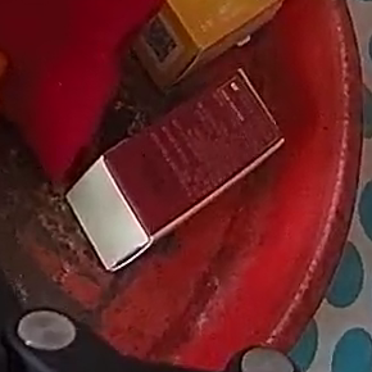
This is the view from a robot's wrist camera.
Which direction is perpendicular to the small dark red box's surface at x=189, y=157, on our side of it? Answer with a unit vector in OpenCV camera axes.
x=0.48, y=-0.35, z=-0.81
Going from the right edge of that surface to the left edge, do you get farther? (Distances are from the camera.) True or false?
False
